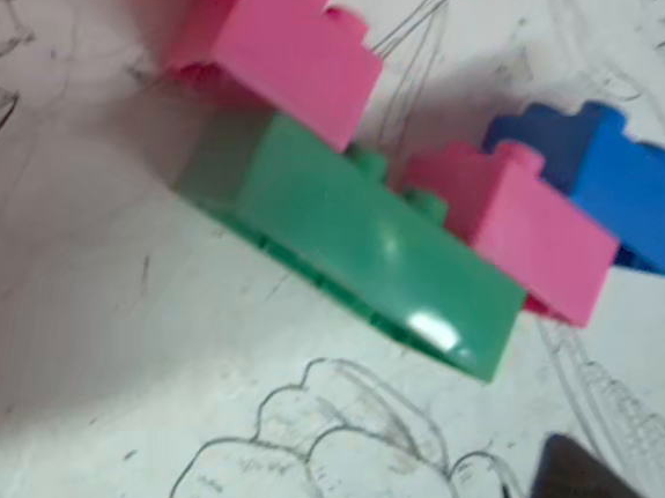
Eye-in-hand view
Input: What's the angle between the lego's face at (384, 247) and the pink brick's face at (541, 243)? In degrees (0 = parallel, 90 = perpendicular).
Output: 2 deg
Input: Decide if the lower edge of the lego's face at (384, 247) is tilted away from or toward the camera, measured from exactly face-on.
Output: away
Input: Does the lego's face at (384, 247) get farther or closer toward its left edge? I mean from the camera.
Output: closer
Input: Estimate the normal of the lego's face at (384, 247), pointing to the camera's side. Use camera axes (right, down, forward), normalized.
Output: x=0.49, y=0.13, z=-0.86
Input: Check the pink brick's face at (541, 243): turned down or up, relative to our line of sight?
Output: down
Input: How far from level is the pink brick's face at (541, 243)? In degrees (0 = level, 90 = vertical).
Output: 2 deg
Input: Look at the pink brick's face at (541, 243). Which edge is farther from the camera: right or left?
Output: right
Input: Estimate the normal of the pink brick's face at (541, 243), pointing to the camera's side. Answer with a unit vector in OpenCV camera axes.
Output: x=0.49, y=0.15, z=-0.86
